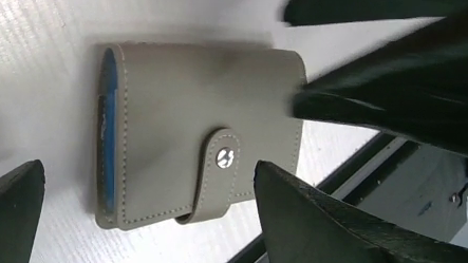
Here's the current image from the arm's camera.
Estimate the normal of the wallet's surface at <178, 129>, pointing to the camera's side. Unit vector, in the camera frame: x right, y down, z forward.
x=0.66, y=0.22, z=-0.72
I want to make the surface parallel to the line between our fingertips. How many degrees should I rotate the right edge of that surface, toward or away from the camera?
Turn it toward the camera by 30 degrees.
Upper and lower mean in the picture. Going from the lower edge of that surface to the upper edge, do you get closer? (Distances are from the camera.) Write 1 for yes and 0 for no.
1
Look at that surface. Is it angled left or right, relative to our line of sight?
Right.
